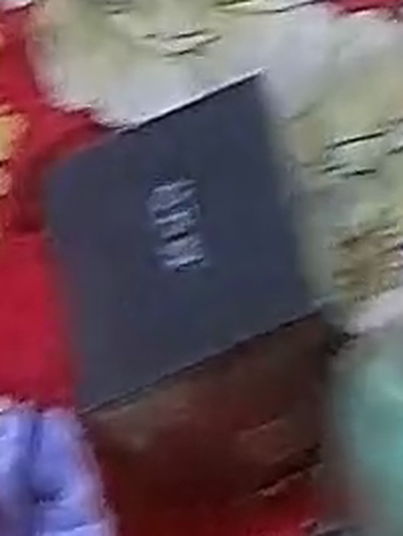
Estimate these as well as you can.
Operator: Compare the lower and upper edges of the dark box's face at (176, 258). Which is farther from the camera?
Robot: Upper.
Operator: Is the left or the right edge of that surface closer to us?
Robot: Right.
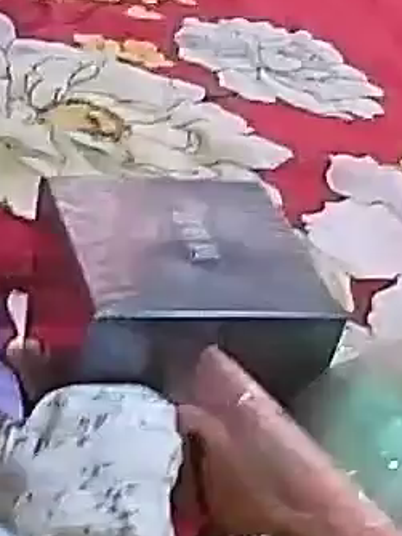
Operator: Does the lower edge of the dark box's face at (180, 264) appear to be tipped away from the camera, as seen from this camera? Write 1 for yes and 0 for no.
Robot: 0
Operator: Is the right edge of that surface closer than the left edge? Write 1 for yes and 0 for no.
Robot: 0
